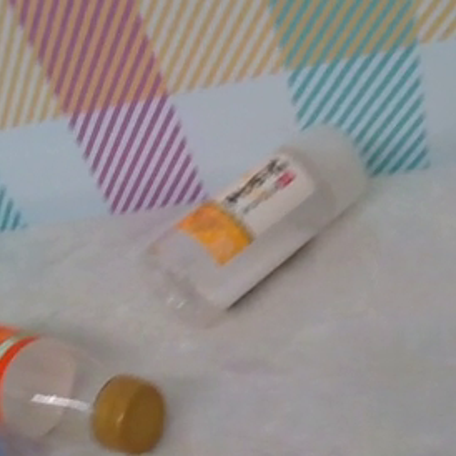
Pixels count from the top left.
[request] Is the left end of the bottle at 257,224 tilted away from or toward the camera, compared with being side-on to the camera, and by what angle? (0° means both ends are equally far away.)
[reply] 28° toward
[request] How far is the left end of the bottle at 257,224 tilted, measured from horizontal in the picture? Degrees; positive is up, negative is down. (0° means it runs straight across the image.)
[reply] -39
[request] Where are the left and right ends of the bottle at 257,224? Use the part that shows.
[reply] 165,299 and 353,145
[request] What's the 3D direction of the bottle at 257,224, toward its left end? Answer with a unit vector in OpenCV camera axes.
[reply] (-0.71, 0.56, -0.42)
